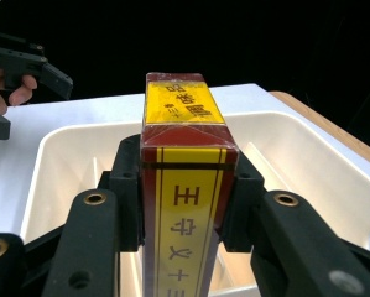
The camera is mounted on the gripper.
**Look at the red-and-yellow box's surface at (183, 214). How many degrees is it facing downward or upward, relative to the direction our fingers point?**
down by 6 degrees

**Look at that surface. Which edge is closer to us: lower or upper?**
upper

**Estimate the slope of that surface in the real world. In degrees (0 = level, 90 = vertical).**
79 degrees

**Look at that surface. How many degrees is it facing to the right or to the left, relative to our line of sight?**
right by 8 degrees

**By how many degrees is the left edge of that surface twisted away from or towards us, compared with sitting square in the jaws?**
away by 1 degree

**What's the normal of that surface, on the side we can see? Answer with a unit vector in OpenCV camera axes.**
x=0.11, y=0.45, z=-0.88

